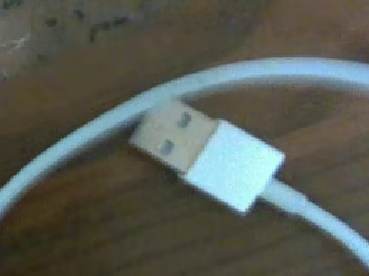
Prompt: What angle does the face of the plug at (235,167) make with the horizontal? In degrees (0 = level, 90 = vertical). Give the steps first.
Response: Normal (right, down, forward): [0.27, -0.09, -0.96]
Up: [0.30, -0.11, -0.95]
Result: 2°

